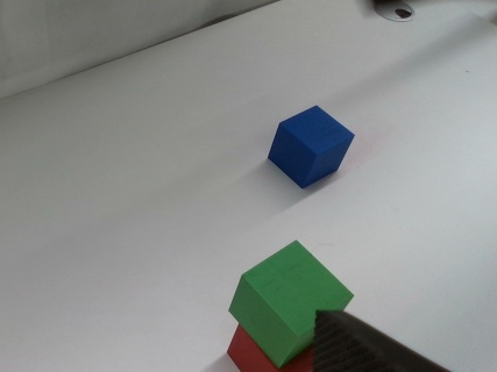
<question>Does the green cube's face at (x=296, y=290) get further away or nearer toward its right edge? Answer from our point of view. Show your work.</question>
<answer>Normal (right, down, forward): (0.16, -0.59, -0.79)
Result: Further away.</answer>
